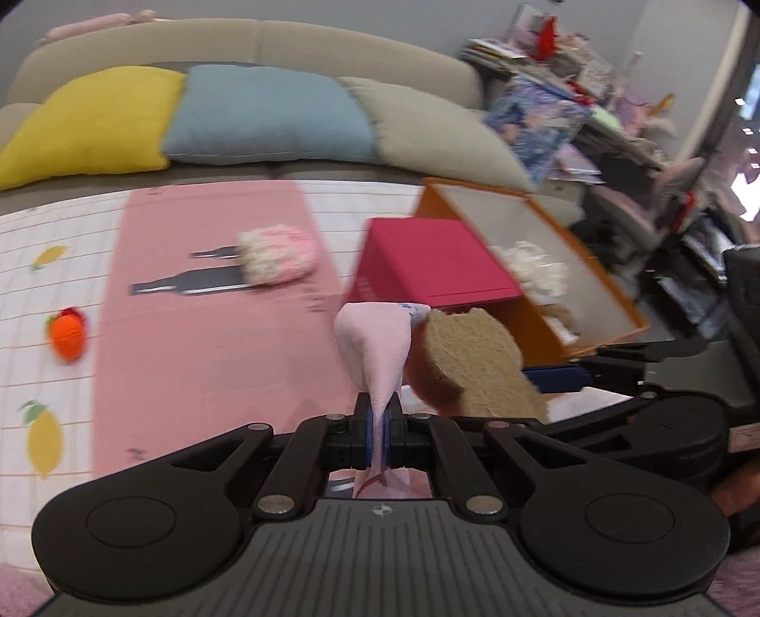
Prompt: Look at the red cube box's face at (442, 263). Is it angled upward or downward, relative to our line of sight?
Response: Up

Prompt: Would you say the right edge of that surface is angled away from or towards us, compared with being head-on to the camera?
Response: Away

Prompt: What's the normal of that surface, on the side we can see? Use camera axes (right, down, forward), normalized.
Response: (0.28, -0.67, -0.69)

